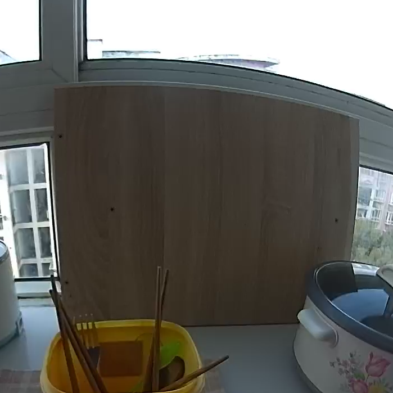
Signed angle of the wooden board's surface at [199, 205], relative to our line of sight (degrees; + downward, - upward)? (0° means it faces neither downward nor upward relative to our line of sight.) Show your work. Normal (right, down, forward): [0.22, 0.07, -0.97]
Result: 5
